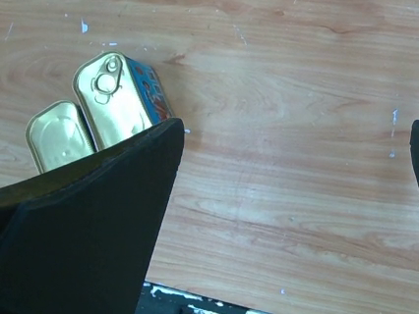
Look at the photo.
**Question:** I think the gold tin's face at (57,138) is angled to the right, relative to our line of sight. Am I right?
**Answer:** No

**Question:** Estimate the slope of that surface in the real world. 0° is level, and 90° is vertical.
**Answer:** 4 degrees

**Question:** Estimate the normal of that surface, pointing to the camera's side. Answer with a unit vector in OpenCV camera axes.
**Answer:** (-0.41, 0.07, -0.91)

